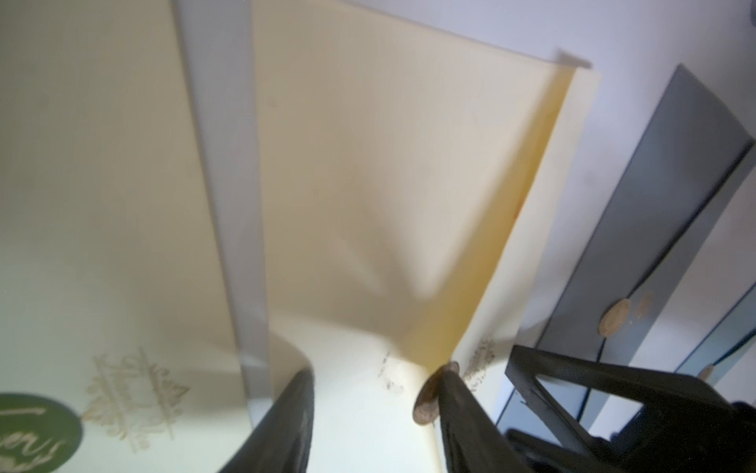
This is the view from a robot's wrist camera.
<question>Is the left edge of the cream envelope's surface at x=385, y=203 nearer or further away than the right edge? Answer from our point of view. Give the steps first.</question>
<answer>Normal (right, down, forward): x=0.30, y=0.38, z=-0.88
Result: Nearer.</answer>
